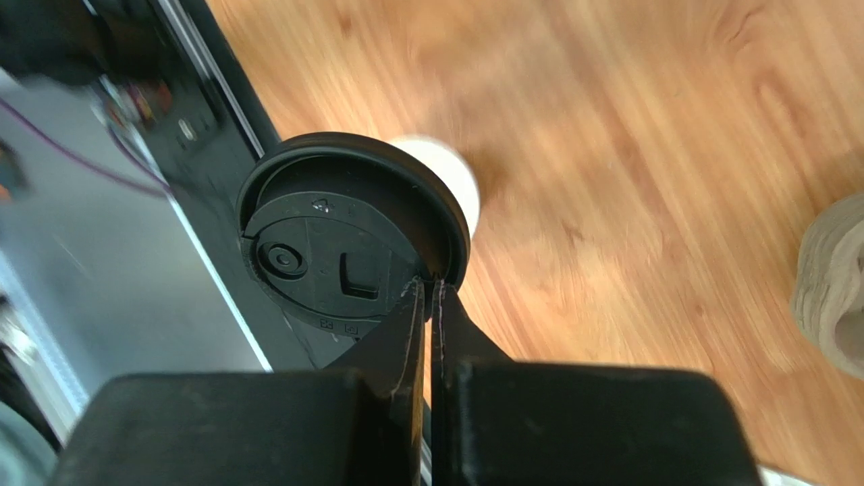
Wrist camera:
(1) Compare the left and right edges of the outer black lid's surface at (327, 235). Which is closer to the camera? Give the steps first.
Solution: Normal (right, down, forward): (-0.18, 0.60, -0.78)
Result: The right edge.
